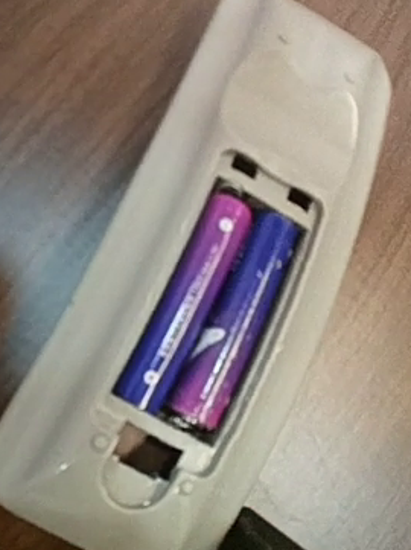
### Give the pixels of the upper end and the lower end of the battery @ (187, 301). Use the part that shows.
(239, 197) and (130, 403)

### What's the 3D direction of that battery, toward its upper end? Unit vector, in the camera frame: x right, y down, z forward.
(0.45, -0.85, 0.27)

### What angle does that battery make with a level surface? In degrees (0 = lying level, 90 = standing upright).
3°

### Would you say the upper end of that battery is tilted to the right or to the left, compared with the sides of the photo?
right

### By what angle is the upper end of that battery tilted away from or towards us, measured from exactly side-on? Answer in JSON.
{"direction": "away", "degrees": 13}

